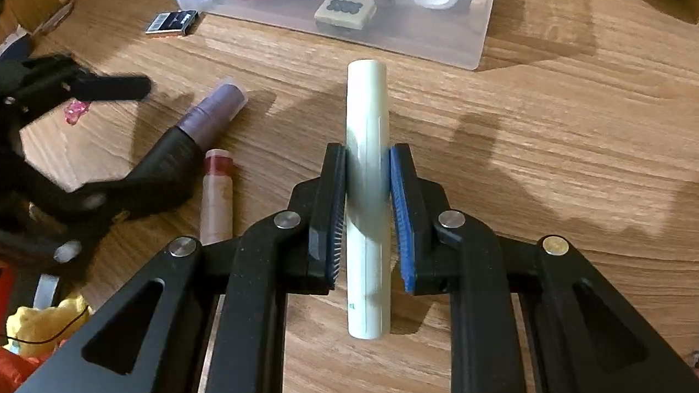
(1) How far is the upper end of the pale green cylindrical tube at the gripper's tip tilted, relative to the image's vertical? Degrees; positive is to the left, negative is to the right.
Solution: -1
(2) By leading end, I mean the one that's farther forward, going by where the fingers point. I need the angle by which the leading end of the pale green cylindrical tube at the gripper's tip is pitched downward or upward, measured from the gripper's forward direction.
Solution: Upward by 54°.
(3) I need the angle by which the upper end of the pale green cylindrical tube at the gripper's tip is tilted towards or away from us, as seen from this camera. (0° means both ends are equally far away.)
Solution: Towards us by 1°.
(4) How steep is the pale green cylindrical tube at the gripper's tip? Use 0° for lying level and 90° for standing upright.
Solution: 22°.
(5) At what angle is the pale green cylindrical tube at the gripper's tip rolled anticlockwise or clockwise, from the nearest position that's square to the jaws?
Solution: Clockwise by 1°.
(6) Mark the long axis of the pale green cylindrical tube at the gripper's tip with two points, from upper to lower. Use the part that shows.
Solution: column 369, row 60 and column 366, row 340
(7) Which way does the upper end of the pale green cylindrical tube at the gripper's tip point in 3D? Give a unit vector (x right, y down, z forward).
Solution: (0.02, -1.00, 0.00)
